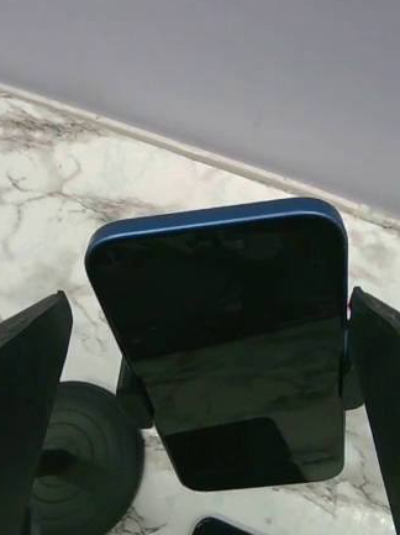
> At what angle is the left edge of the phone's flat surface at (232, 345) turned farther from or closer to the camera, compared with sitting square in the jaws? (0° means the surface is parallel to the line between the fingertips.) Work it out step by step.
Normal (right, down, forward): (-0.01, 0.62, -0.79)
Line between the fingertips: (1.00, -0.01, -0.06)
Result: 2 degrees closer.
